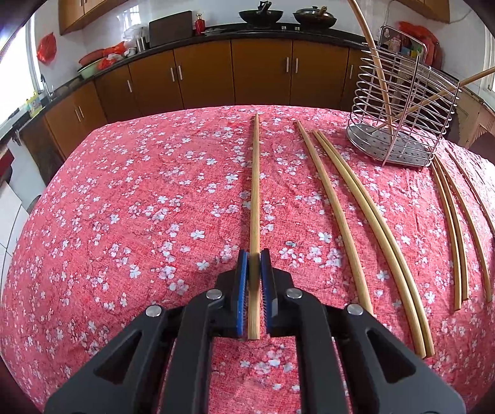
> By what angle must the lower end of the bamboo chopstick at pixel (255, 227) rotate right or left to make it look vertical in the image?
turn it 1° right
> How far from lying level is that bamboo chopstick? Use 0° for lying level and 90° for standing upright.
0°
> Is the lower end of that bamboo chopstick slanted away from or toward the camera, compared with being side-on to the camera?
toward
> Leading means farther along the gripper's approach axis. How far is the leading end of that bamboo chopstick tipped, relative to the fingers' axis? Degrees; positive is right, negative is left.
1
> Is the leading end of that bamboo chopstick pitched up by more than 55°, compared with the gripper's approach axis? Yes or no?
no
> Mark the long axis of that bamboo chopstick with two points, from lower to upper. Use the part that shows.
(253, 339) and (256, 113)
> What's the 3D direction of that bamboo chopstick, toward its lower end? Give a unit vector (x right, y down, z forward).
[-0.03, 0.78, -0.63]
